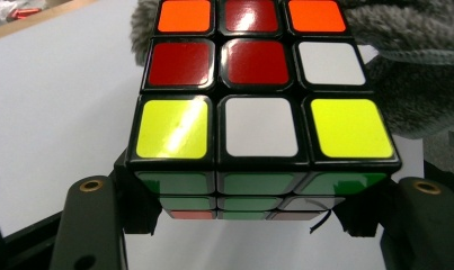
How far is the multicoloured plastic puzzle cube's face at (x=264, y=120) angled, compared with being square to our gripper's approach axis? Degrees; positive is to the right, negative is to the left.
-2
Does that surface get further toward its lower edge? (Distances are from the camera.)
no
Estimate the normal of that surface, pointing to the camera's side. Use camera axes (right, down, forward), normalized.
x=0.02, y=-0.43, z=-0.90
